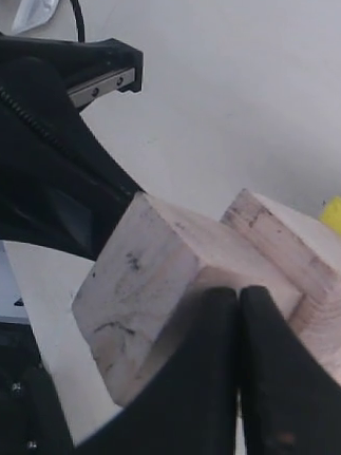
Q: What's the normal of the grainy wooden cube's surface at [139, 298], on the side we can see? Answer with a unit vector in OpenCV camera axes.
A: x=-0.76, y=-0.19, z=-0.63
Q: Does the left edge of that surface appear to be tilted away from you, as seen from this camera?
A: Yes.
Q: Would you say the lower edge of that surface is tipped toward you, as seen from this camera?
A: Yes.
